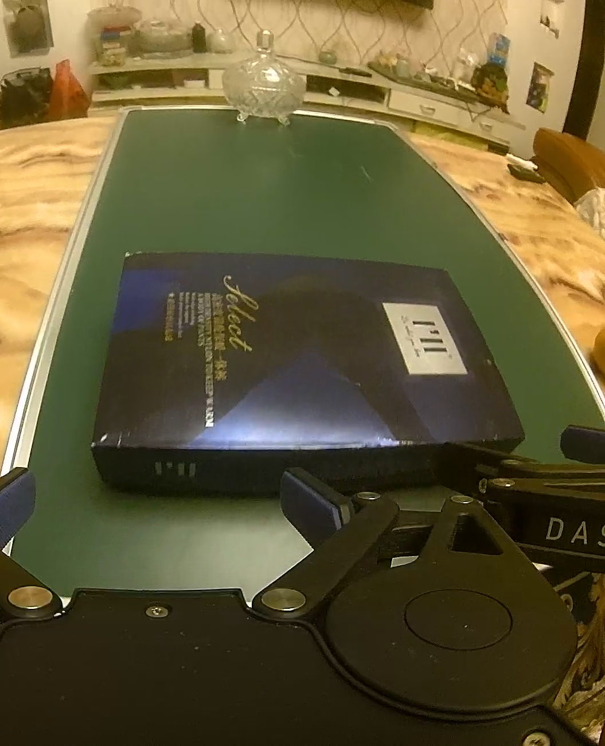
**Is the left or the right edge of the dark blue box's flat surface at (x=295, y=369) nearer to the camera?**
The left edge

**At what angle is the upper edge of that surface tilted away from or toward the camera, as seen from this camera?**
Away from the camera by 39°

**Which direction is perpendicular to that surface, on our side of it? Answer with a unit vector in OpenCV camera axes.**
[0.22, -0.61, -0.76]

